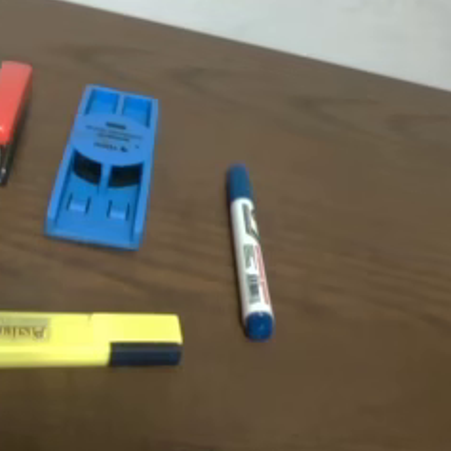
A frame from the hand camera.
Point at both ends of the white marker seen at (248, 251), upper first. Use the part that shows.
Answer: (235, 165) and (261, 340)
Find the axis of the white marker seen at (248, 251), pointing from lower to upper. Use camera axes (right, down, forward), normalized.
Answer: [-0.07, -0.66, 0.75]
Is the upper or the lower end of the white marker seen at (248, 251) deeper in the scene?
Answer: the upper end
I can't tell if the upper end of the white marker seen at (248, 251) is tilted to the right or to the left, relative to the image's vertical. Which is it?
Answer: to the left
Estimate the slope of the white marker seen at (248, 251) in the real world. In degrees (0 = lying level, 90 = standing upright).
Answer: 0°
